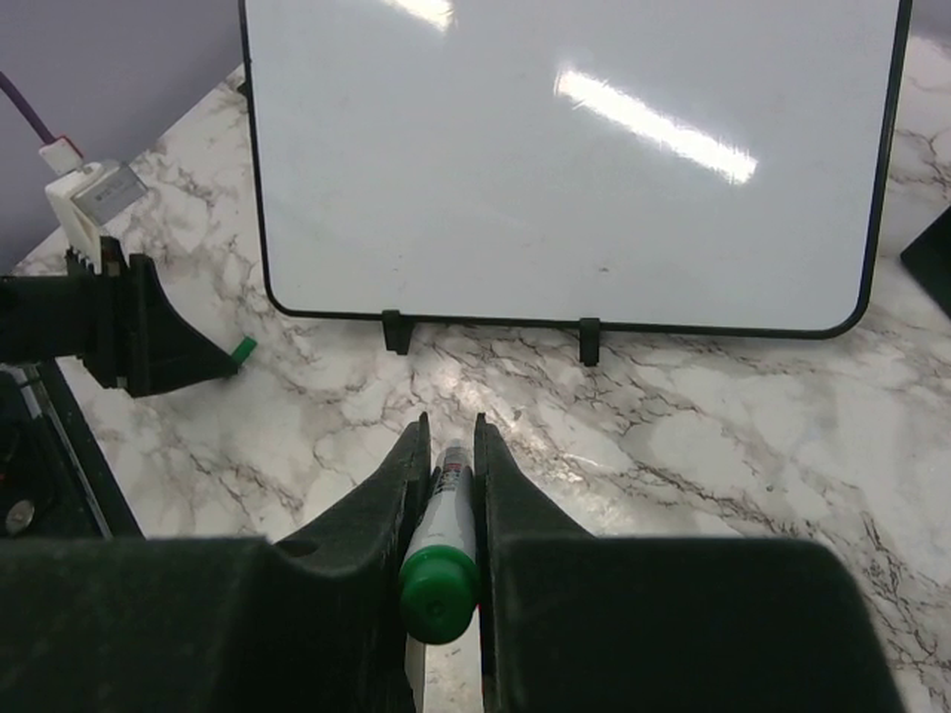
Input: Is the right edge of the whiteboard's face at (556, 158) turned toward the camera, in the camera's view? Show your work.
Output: Normal (right, down, forward): [-0.31, 0.23, -0.92]
Result: yes
